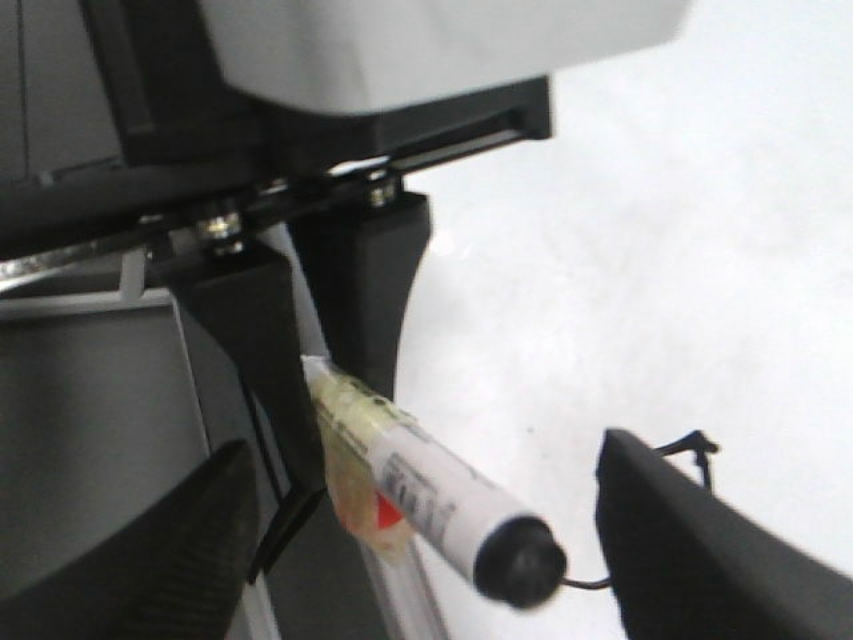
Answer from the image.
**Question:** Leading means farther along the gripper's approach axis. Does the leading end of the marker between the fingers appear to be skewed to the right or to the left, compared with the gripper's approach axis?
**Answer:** Left.

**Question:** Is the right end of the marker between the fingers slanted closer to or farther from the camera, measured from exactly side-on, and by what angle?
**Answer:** Closer by 56 degrees.

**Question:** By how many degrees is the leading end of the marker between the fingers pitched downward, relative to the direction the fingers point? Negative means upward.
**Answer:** 6

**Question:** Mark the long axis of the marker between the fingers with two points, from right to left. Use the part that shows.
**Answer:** (550, 597) and (299, 362)

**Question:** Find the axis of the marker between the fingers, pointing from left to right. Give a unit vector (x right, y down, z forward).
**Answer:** x=0.47, y=0.23, z=-0.85

